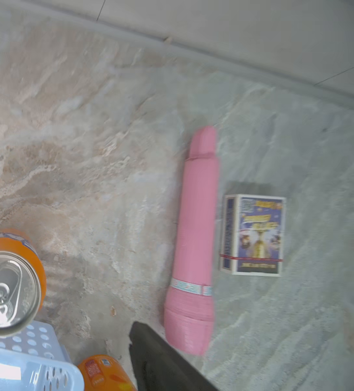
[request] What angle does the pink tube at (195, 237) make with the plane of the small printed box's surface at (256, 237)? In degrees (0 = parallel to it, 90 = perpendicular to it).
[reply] 4 deg.
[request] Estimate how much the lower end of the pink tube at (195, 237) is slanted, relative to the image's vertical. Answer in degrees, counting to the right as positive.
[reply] -5
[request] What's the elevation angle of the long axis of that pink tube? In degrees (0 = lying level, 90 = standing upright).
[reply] 3 deg.
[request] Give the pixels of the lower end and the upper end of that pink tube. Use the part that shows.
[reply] (185, 352) and (204, 126)
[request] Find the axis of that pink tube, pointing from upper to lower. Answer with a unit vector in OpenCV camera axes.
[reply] [-0.07, 0.98, -0.18]
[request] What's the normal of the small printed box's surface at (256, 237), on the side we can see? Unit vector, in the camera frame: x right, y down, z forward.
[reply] [0.60, -0.04, -0.80]
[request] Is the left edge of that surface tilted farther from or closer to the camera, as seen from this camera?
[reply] Closer.
